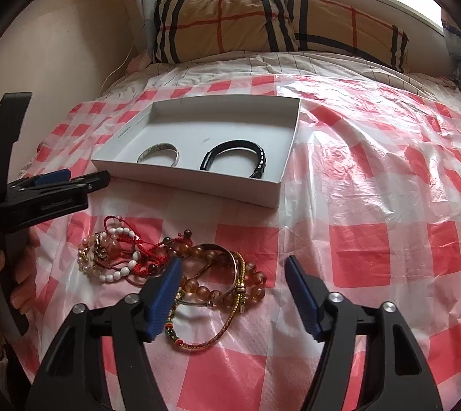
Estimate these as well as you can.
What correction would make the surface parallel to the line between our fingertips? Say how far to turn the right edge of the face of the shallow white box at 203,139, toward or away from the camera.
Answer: Turn it 9 degrees away from the camera.
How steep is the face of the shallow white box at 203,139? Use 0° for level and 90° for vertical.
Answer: 4 degrees.
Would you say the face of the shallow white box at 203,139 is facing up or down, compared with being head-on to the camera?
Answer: Up.
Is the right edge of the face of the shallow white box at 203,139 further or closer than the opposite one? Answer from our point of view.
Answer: Closer.
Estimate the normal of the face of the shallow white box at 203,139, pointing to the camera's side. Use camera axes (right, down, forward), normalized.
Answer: (-0.17, -0.56, -0.81)
